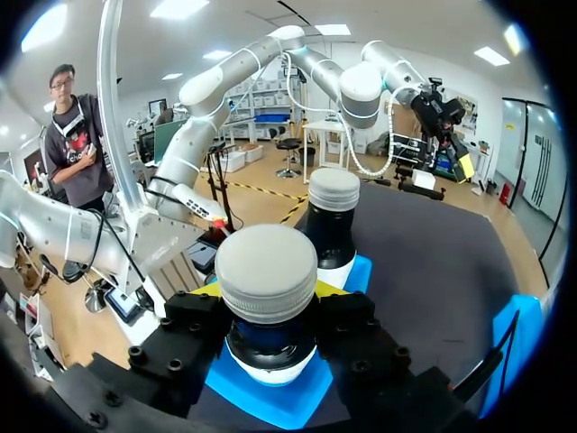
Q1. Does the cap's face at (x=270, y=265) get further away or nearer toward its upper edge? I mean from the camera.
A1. Further away

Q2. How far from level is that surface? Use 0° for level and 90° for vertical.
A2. 9°

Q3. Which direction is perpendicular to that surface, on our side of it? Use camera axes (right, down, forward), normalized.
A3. x=0.01, y=-0.72, z=-0.69

